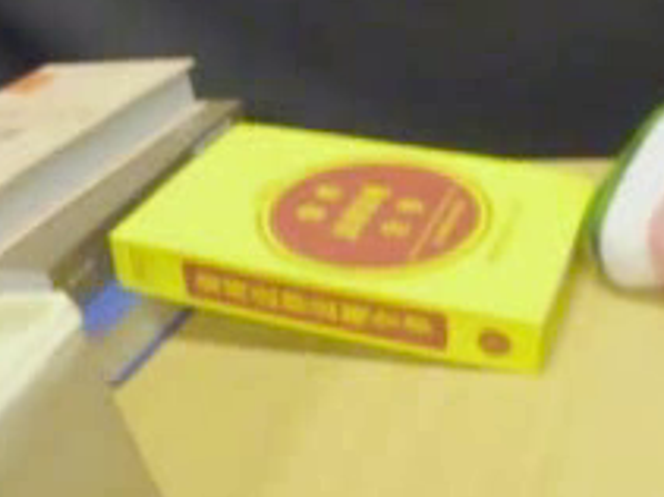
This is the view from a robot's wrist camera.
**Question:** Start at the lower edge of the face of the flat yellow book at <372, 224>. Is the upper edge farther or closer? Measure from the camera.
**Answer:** Farther

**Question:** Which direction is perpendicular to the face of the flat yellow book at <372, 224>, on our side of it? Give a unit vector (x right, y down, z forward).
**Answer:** (-0.06, -0.82, -0.57)

